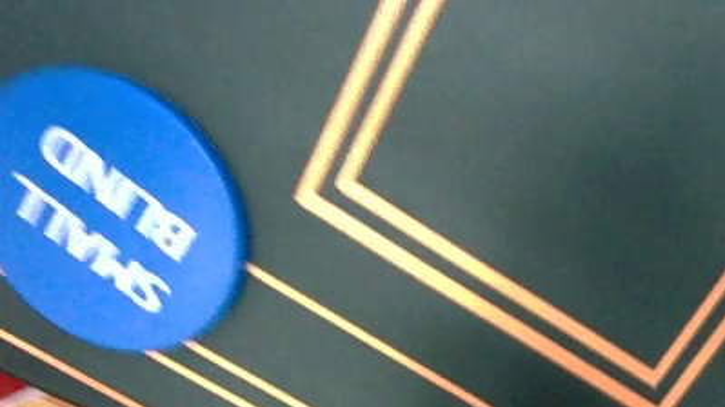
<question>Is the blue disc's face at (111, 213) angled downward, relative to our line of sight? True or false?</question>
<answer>True.</answer>
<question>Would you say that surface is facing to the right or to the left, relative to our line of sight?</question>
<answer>Left.</answer>
